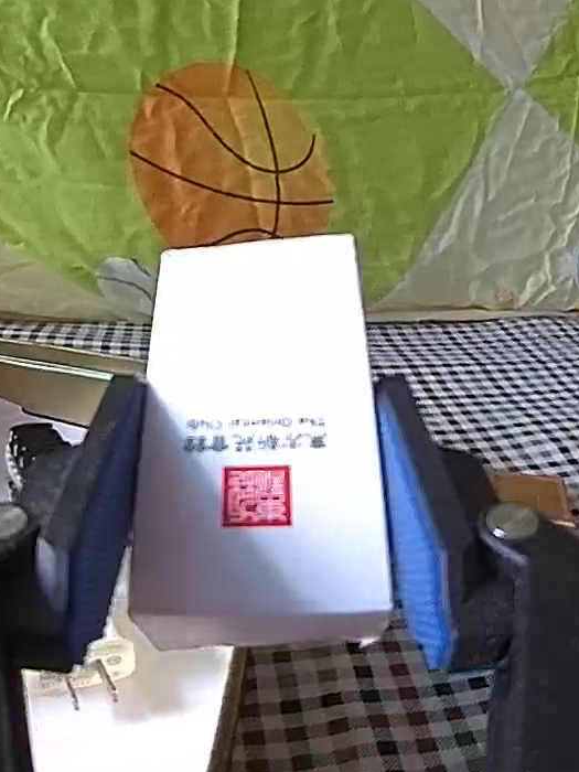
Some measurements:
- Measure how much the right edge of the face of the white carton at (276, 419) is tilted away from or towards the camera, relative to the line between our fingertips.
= 6° towards.
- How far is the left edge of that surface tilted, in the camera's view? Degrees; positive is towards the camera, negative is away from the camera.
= -5
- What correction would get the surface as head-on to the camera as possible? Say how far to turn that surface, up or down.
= Turn it 26° down.
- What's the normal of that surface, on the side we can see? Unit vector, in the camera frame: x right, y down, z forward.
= (-0.06, -0.49, -0.87)
